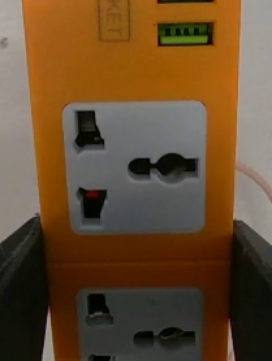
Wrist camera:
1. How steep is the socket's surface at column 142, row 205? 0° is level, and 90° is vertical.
14°
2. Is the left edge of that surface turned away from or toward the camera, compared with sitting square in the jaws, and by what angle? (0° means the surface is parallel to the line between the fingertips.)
1° toward the camera
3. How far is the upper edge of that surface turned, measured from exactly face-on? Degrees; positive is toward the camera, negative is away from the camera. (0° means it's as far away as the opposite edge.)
21
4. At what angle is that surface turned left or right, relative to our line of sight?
1° right
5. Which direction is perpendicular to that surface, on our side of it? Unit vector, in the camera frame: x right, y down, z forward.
(0.00, 0.32, -0.95)
